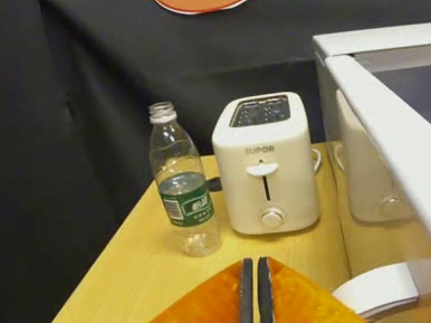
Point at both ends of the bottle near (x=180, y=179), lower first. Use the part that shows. (x=207, y=254) and (x=157, y=102)
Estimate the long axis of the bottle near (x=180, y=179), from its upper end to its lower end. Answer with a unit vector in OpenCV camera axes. (0.22, 0.93, 0.30)
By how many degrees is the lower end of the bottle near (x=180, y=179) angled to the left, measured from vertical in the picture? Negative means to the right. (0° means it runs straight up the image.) -18
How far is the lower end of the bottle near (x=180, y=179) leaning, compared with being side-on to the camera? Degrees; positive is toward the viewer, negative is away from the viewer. -21
